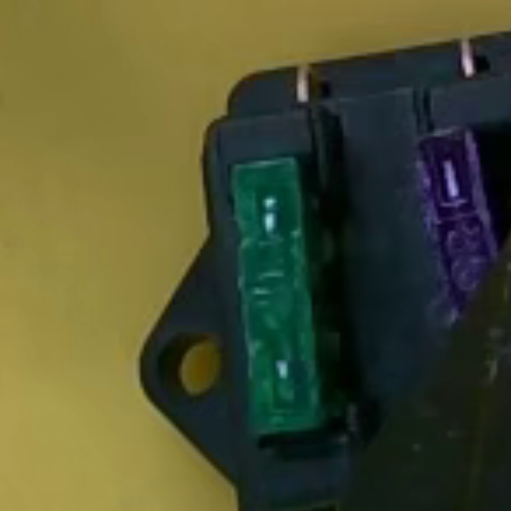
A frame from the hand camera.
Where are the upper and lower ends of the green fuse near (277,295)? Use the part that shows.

(265,161) and (289,433)

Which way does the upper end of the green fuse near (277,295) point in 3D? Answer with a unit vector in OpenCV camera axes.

[-0.10, -0.99, 0.14]

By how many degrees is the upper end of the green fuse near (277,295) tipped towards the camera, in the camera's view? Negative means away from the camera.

-6

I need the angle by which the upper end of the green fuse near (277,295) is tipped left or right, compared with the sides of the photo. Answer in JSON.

{"direction": "left", "degrees": 5}

